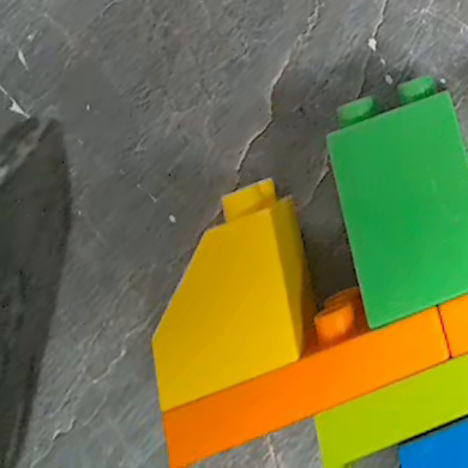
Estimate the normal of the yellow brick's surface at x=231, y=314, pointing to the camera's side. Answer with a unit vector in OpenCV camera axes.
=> x=-0.24, y=0.05, z=-0.97
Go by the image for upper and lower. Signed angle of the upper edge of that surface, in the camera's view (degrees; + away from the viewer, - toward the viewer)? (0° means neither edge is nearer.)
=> -7
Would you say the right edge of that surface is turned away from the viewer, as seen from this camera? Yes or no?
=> No.
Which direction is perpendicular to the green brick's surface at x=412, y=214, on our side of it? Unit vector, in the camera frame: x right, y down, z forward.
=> x=-0.22, y=0.08, z=-0.97
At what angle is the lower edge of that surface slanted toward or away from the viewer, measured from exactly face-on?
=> Away from the viewer by 4 degrees.
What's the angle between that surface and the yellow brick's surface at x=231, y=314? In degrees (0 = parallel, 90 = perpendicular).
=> 2 degrees.
